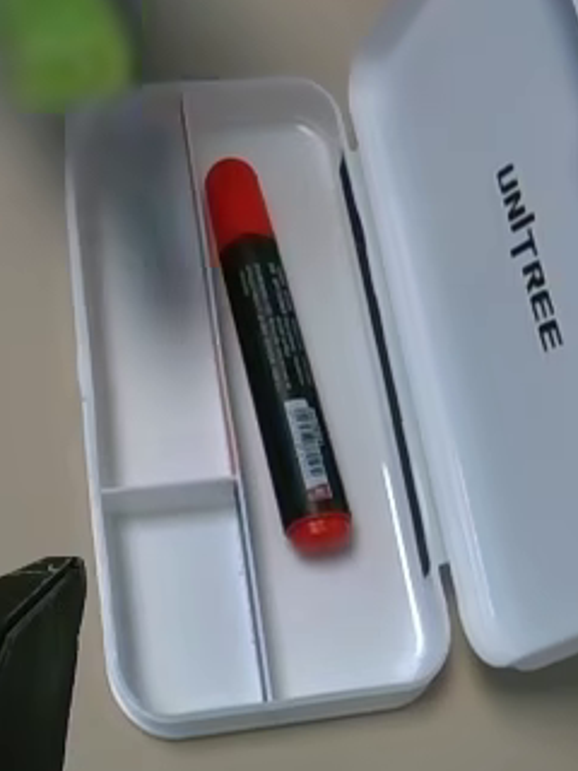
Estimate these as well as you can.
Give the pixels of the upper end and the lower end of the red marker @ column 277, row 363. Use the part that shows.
column 223, row 160 and column 326, row 553
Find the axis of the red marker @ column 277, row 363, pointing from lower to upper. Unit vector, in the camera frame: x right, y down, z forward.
(-0.23, -0.85, 0.47)
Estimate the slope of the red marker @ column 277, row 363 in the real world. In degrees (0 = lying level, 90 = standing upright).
1 degree
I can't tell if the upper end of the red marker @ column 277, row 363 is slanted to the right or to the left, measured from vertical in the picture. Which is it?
left
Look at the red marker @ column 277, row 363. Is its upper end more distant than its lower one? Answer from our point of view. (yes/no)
yes
